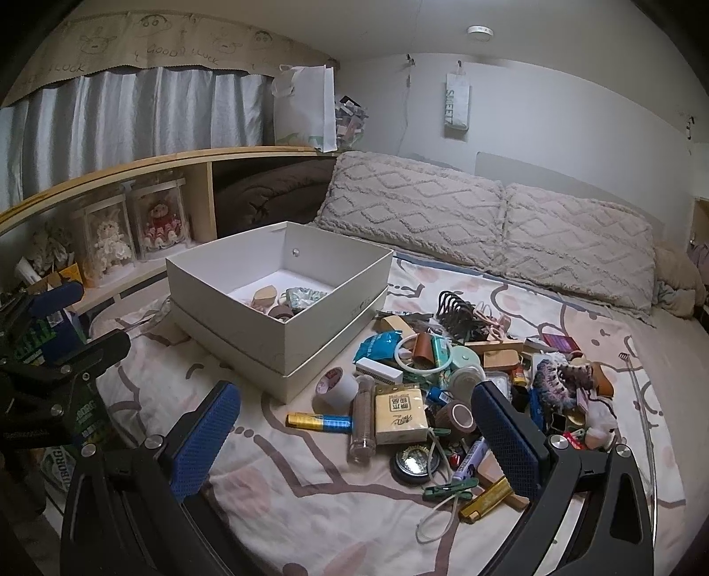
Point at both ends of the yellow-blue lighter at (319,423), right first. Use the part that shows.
(352,425) and (286,419)
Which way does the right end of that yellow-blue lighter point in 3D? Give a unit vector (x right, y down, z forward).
x=0.98, y=0.13, z=0.14
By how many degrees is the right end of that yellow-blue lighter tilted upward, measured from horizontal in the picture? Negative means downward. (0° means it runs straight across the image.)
-5
